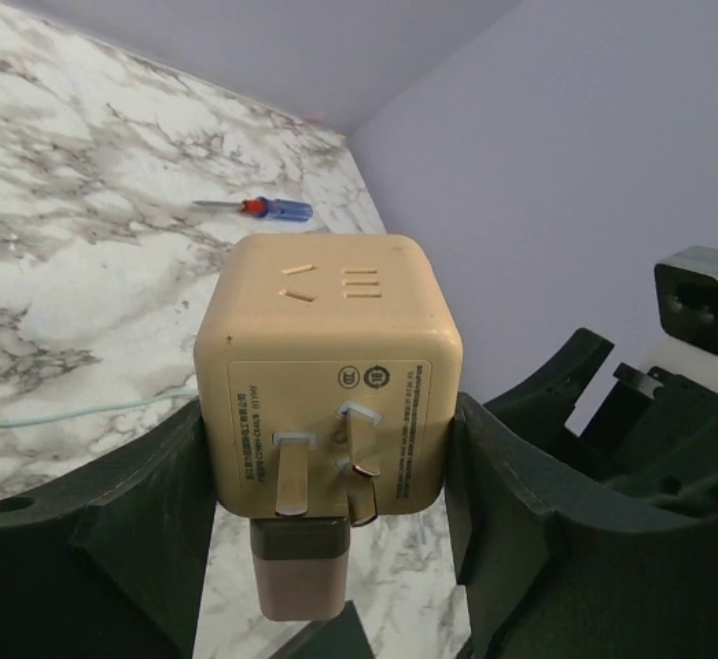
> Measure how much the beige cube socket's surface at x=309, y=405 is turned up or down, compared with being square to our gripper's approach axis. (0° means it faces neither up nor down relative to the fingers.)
up by 21 deg
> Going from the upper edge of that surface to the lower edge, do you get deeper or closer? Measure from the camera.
deeper
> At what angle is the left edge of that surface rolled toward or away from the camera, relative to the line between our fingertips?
toward by 5 deg
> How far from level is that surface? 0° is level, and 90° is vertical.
72 deg
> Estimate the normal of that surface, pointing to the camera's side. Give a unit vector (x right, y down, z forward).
[0.08, 0.48, -0.87]
